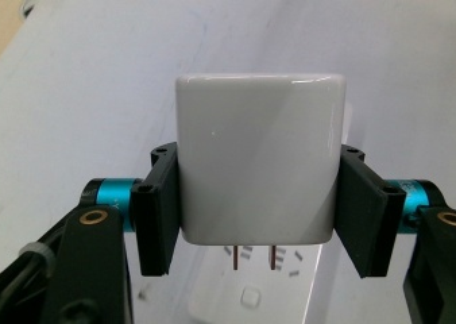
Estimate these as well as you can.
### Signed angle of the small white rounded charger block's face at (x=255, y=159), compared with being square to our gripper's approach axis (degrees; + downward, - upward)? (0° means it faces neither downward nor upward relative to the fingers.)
-5

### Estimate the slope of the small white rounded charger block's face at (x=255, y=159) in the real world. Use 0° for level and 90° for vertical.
34 degrees

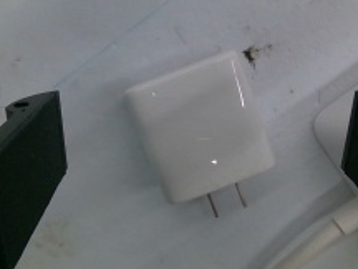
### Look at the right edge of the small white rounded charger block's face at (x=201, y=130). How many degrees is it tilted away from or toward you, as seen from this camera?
away by 7 degrees

